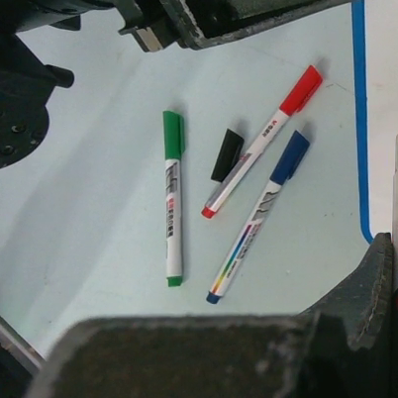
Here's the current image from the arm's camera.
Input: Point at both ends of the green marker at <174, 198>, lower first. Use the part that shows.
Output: <174, 286> and <174, 111>
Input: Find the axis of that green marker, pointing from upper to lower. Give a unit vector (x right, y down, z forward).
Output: [0.01, 0.97, -0.23]
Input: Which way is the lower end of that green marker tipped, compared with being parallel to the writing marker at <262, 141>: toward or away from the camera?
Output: toward the camera
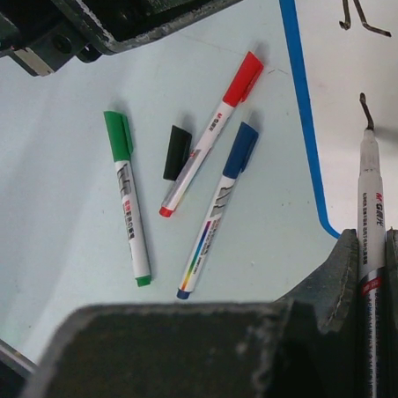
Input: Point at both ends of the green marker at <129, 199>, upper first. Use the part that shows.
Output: <115, 111> and <144, 285>
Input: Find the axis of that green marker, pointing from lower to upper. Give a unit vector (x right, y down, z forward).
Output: [-0.16, -0.98, 0.14]
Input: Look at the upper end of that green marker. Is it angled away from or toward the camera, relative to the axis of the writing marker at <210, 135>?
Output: away from the camera
